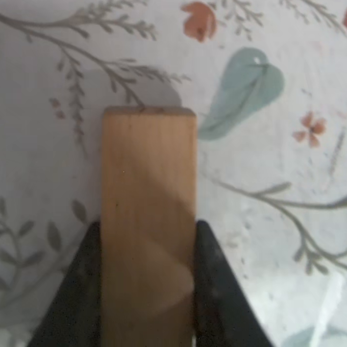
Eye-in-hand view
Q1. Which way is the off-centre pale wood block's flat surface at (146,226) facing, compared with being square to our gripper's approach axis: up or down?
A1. Up

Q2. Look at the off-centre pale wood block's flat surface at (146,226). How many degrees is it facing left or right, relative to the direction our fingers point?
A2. 4° right

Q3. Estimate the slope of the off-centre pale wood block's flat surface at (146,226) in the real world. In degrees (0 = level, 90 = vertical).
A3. 5°

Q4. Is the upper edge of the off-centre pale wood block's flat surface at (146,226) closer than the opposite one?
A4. Yep

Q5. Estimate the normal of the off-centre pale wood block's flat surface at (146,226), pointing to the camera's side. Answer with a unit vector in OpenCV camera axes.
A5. (0.14, 0.27, -0.95)

